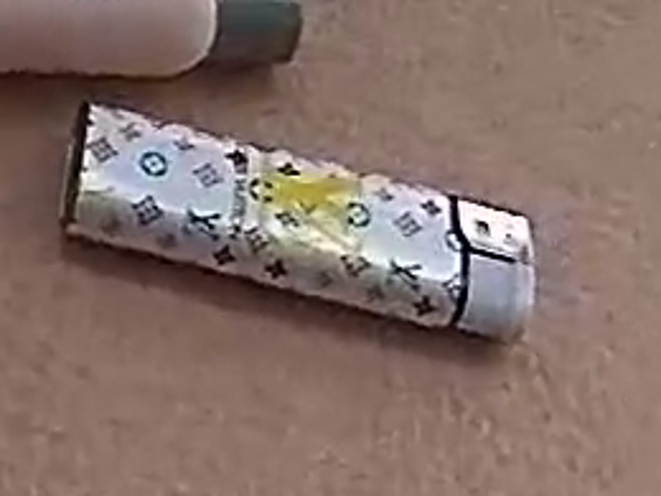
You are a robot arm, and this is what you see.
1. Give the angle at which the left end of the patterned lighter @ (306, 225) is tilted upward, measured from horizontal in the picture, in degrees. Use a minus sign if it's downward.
16
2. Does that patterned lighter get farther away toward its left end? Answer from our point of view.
Nope
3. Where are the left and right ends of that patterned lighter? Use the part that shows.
(71, 162) and (536, 291)
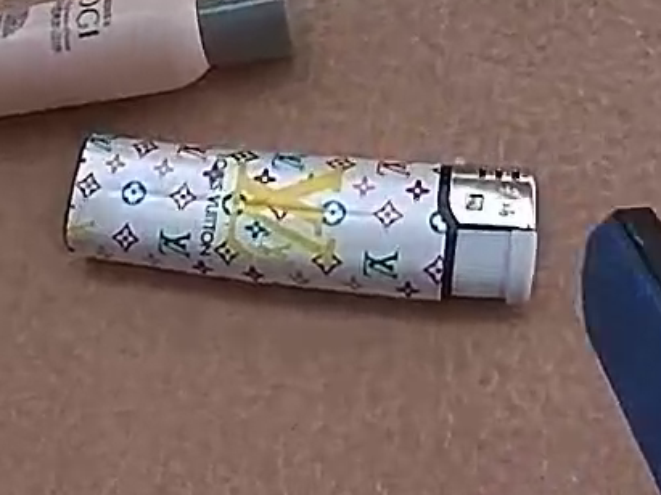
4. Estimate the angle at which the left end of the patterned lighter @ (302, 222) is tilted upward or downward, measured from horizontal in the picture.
5 degrees upward
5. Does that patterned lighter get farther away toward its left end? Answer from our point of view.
Yep
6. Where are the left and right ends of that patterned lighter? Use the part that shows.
(69, 197) and (537, 238)
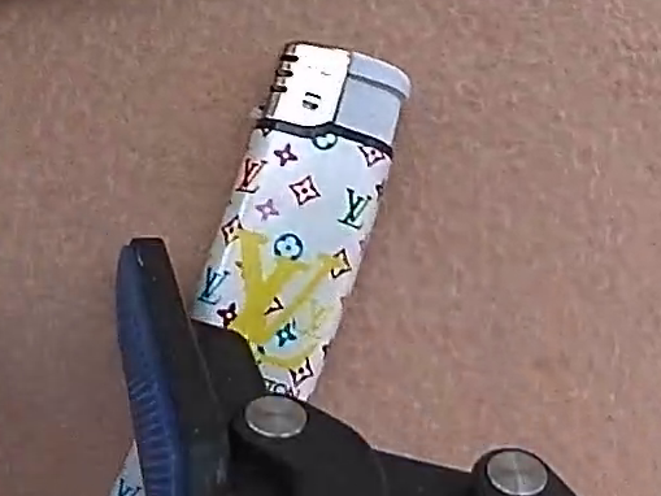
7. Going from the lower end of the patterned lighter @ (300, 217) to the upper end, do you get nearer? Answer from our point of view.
Nope
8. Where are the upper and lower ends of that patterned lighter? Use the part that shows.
(346, 50) and (244, 382)
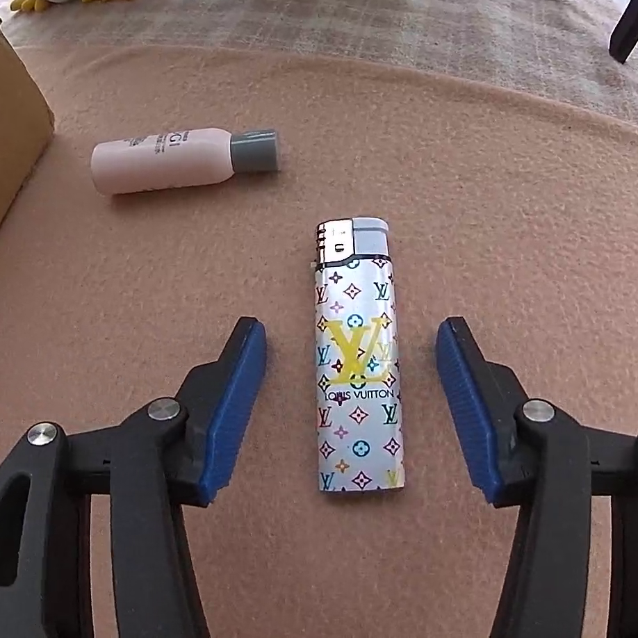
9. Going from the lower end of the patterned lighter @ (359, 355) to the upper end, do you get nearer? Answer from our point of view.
Nope
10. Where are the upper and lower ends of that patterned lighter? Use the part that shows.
(360, 217) and (357, 492)
